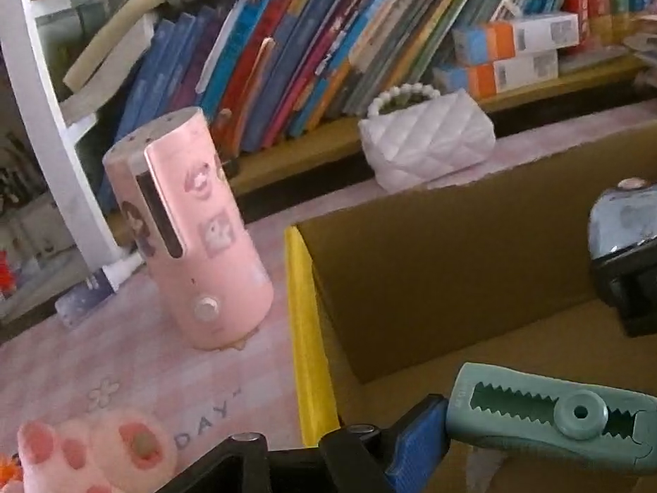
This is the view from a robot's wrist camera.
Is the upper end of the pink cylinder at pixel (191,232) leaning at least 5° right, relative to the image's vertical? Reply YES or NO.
NO
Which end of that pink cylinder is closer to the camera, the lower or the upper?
Upper.
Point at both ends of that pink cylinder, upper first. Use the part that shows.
(152,120) and (241,341)
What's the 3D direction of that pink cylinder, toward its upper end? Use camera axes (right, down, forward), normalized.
x=-0.28, y=-0.84, z=-0.47
